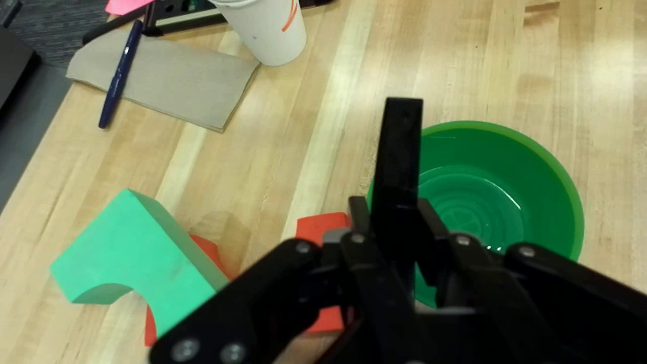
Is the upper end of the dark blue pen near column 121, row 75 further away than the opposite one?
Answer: yes
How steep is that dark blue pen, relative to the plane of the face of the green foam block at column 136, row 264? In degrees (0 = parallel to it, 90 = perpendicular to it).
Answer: 0°
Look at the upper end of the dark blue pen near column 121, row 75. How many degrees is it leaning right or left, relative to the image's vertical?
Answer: 19° right
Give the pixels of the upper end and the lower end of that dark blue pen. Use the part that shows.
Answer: column 140, row 20 and column 102, row 128
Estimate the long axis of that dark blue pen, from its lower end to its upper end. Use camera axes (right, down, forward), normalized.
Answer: (0.12, -0.94, 0.32)
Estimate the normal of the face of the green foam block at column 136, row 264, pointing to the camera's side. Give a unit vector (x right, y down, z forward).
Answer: (-0.24, -0.34, -0.91)
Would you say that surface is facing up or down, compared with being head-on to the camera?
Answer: up
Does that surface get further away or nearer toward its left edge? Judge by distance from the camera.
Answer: further away
